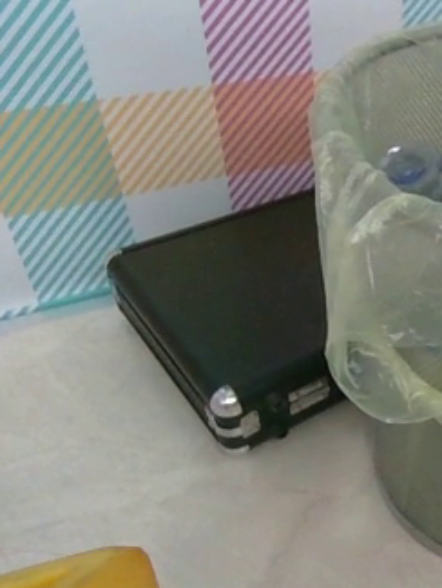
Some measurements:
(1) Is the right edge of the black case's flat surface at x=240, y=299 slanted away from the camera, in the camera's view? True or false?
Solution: False
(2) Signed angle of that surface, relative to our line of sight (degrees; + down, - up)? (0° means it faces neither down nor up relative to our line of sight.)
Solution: -49
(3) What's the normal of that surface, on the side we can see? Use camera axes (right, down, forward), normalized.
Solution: (-0.14, -0.76, -0.64)
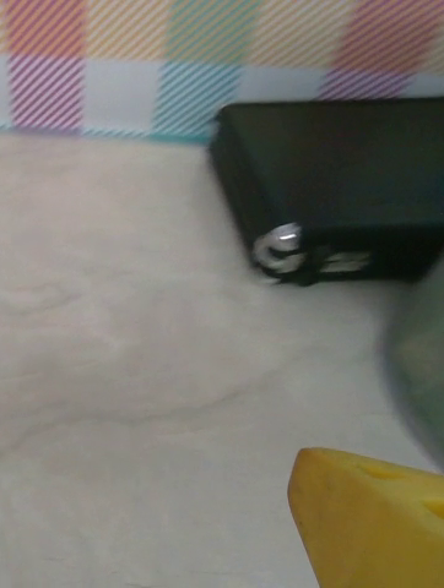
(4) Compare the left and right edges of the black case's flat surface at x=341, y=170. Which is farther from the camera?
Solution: Right
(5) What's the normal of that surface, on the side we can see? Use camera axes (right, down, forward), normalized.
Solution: (0.24, -0.62, -0.74)
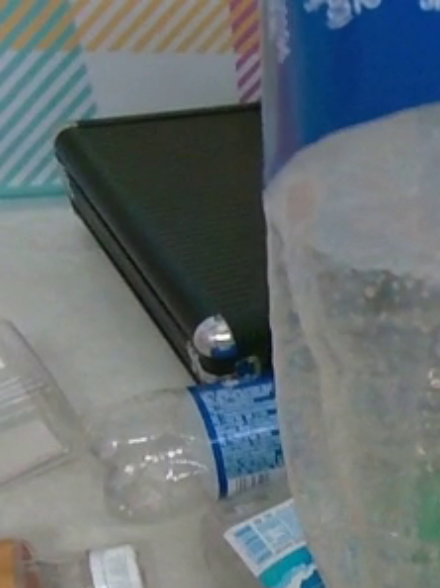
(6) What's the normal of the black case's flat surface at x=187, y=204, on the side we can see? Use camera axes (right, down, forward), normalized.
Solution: (-0.08, -0.76, -0.65)
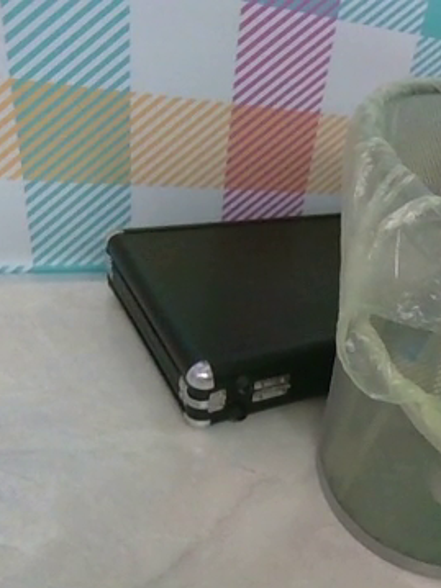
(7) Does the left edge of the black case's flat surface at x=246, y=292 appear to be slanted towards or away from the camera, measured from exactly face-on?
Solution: Towards
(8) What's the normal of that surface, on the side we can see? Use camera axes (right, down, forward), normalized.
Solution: (0.09, -0.80, -0.59)
